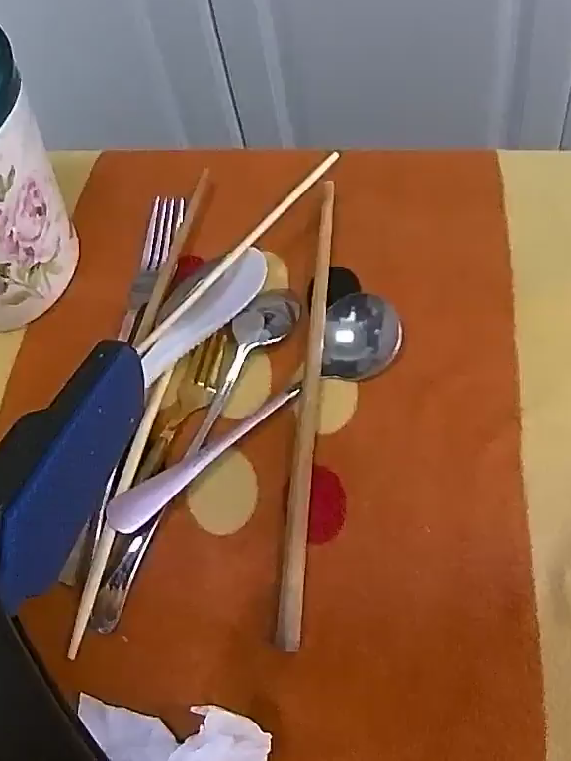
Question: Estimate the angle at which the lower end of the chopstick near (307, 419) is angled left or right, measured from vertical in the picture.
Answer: left by 6°

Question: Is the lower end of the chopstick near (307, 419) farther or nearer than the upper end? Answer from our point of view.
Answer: nearer

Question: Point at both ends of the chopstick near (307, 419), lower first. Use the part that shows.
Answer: (287, 652) and (332, 182)

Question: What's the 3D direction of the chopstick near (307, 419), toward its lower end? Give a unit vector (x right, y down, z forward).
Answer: (-0.12, 0.91, -0.39)

